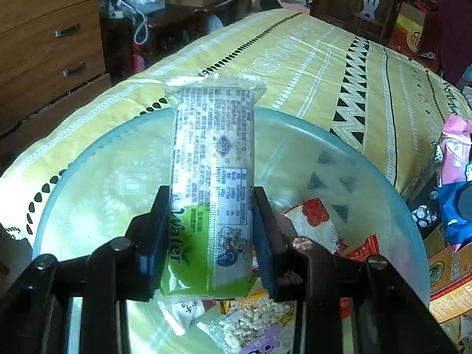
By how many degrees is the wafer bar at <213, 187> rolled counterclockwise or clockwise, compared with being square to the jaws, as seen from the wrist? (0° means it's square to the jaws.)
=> 4 degrees clockwise
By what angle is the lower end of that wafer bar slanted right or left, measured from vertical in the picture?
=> 3 degrees left
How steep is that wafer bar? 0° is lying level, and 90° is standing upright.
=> 29 degrees
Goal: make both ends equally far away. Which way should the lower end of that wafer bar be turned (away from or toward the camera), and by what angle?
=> turn it 6 degrees away from the camera
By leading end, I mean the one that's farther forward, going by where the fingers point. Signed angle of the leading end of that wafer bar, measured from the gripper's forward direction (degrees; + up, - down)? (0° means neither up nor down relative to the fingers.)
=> 58
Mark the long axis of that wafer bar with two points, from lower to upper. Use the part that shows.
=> <207, 298> and <219, 74>
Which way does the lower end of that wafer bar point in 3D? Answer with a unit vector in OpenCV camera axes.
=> [-0.03, 0.99, -0.13]
